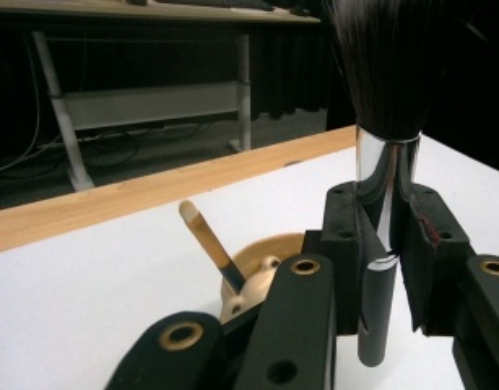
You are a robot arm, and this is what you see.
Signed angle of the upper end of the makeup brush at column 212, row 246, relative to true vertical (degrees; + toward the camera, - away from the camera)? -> 7
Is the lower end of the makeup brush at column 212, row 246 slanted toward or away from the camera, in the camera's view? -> Away from the camera
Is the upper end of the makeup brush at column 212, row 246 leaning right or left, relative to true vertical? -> Left
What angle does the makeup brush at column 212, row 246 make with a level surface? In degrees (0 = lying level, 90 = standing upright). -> 70 degrees
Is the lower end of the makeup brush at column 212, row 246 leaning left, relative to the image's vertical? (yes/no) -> No
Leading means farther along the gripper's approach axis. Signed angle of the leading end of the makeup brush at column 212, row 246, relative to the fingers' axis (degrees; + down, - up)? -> 60
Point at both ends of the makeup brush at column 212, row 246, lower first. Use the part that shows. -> column 243, row 290 and column 181, row 202
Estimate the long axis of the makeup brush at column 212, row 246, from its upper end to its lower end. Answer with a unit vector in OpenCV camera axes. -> [0.31, 0.67, 0.67]
